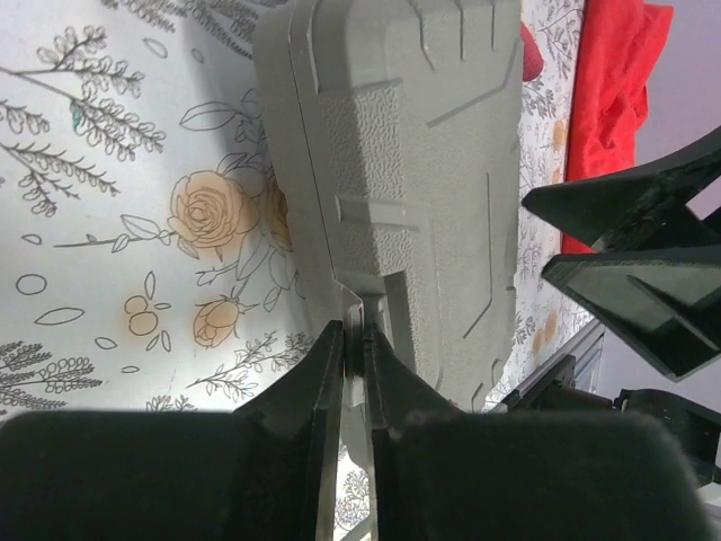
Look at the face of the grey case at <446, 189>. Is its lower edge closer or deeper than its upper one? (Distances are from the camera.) Deeper
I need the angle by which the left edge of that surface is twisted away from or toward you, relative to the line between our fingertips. Toward me by 53 degrees
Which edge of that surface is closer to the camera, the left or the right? The left edge
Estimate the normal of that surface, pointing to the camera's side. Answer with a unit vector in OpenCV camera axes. [0.80, 0.18, -0.57]
